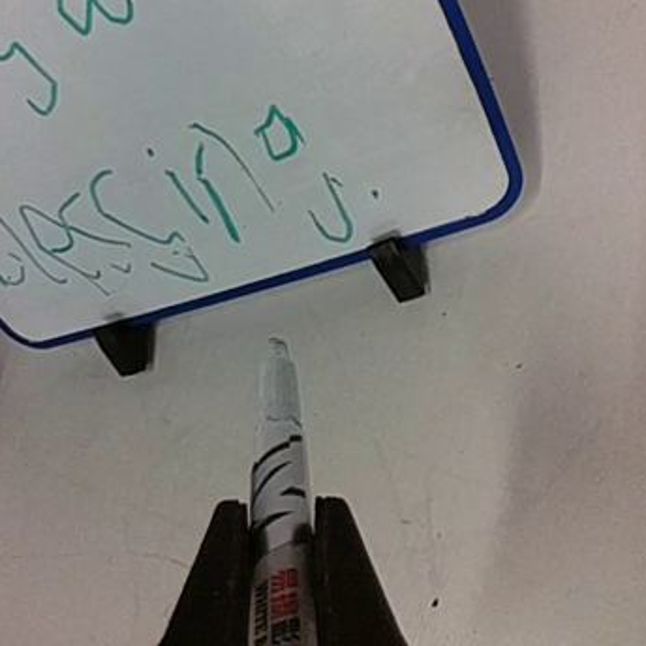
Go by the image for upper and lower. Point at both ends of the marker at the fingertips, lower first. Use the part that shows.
column 284, row 645 and column 279, row 338
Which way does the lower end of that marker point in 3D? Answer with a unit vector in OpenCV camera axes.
[0.07, 0.44, -0.89]
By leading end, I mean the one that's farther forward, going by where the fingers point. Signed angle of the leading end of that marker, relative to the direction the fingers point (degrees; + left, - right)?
1
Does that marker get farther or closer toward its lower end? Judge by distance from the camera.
Closer.
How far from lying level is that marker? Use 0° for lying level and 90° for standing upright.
35 degrees.
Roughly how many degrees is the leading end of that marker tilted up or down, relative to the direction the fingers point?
11 degrees down.
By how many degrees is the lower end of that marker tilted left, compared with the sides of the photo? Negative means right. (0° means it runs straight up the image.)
-1
